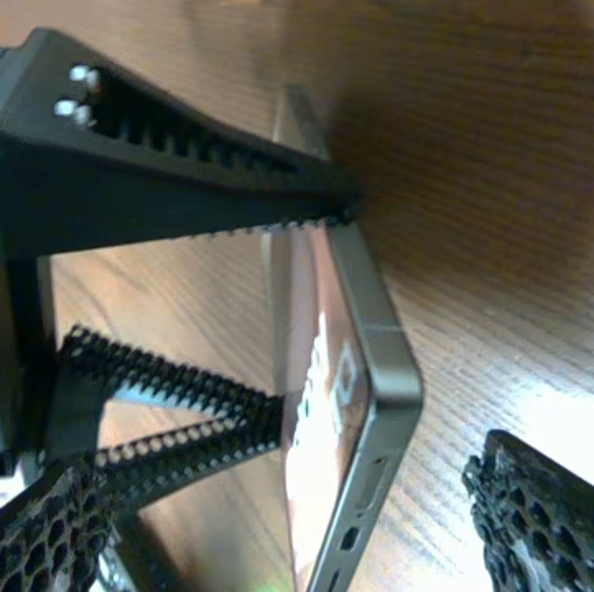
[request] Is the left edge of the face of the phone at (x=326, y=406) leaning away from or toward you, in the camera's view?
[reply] away
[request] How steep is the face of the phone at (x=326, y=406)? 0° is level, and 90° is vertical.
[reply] 32 degrees
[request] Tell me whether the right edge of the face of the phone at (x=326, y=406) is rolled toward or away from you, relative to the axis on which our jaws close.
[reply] toward
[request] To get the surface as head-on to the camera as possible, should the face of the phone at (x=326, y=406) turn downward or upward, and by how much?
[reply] turn it down by 1 degree
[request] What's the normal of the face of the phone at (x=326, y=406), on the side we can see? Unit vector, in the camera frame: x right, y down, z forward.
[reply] x=-0.98, y=-0.04, z=-0.17
